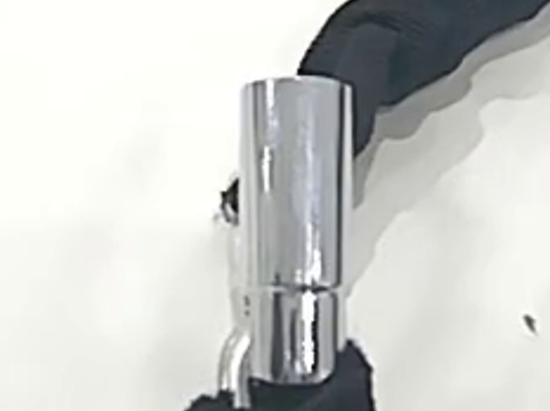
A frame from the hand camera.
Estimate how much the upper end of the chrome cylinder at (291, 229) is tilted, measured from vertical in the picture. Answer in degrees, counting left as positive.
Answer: -1
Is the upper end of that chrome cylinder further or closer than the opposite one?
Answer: further
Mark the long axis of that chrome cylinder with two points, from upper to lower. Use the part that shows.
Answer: (295, 78) and (288, 383)
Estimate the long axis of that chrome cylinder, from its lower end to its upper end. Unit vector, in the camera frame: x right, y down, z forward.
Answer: (0.03, -0.98, 0.18)
